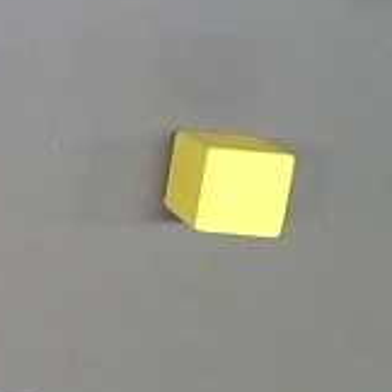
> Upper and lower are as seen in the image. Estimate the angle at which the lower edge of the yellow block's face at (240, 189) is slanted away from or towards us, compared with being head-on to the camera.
12° away.
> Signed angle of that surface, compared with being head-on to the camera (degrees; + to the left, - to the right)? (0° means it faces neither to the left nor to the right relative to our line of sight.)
-19
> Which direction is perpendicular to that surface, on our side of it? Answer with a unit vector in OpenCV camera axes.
(0.28, 0.21, -0.94)
